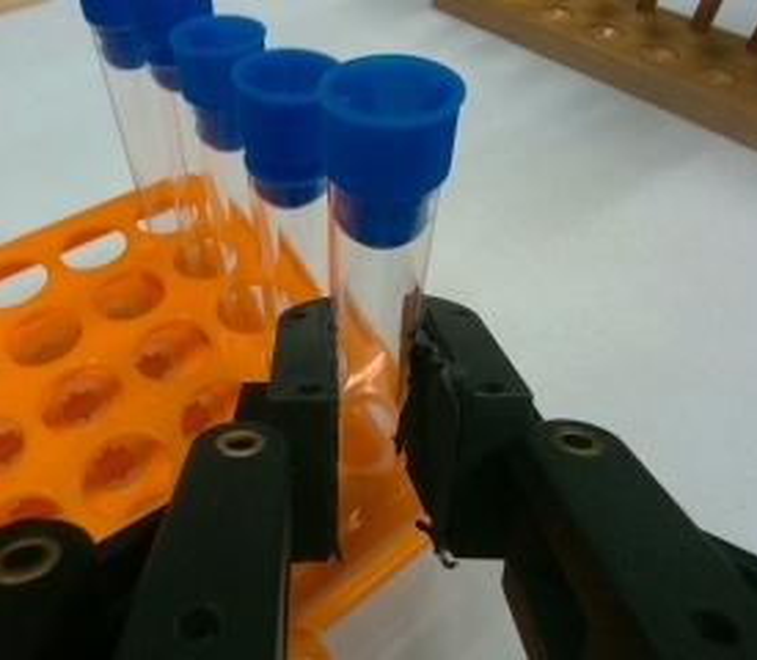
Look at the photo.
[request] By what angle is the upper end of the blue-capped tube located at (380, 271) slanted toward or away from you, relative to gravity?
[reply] Away by 7 degrees.
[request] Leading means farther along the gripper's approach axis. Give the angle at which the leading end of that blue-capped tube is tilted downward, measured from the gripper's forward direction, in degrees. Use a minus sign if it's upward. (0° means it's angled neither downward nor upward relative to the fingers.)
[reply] 64
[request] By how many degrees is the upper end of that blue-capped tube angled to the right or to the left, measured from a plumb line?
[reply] Left by 3 degrees.
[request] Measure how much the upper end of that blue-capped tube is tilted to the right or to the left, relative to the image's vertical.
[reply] Right by 3 degrees.
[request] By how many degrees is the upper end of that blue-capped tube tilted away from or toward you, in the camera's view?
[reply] Toward by 43 degrees.
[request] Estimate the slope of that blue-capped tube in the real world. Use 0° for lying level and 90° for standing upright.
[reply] 82 degrees.
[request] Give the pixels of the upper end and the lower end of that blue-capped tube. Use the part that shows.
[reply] (391, 55) and (370, 473)
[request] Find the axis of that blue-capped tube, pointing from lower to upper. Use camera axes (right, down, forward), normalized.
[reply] (0.04, -0.72, -0.69)
